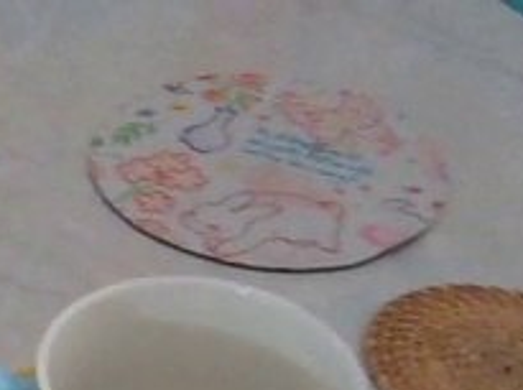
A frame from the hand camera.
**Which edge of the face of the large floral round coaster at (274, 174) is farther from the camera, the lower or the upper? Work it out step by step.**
Normal (right, down, forward): (0.22, -0.85, -0.49)
Result: Upper.

